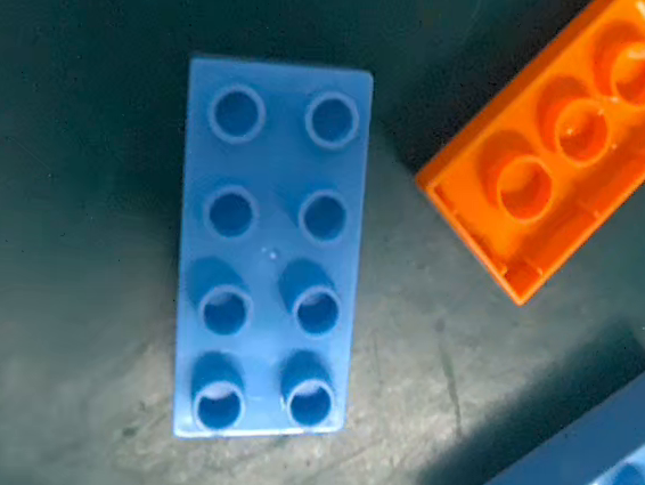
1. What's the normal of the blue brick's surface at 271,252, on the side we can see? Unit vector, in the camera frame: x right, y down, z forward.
x=0.14, y=0.31, z=-0.94
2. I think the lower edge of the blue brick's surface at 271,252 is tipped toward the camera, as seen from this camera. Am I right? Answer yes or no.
No
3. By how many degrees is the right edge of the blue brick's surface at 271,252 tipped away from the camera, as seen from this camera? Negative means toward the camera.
5
